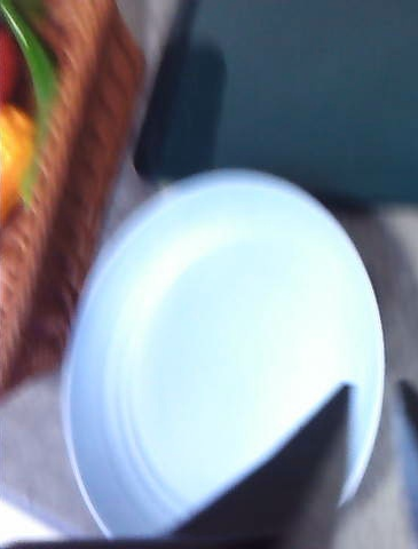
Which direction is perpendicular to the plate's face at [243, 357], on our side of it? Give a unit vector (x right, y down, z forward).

(-0.69, -0.18, -0.70)

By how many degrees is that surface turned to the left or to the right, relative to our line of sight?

To the left by 41°.

